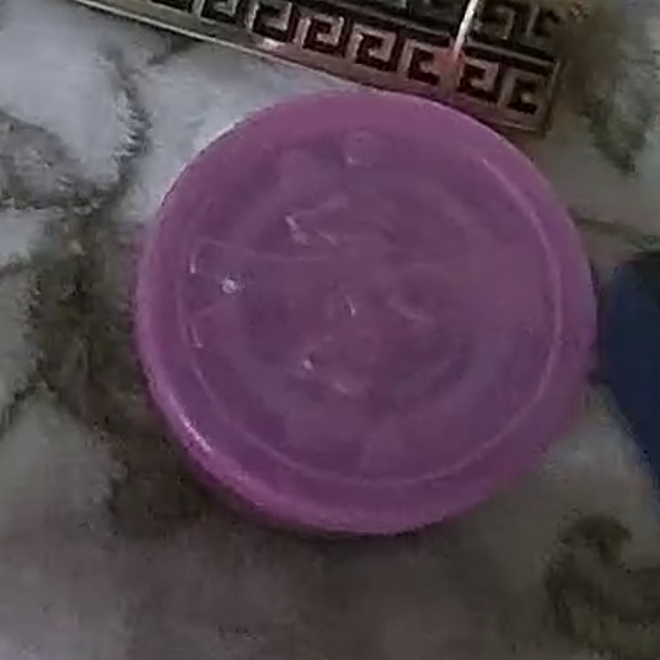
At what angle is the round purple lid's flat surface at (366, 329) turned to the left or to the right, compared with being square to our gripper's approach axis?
8° right

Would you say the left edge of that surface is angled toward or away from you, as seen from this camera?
toward

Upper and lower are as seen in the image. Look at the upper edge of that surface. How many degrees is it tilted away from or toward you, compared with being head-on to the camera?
12° away

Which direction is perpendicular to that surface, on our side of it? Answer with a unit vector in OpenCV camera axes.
x=0.17, y=-0.20, z=-0.96

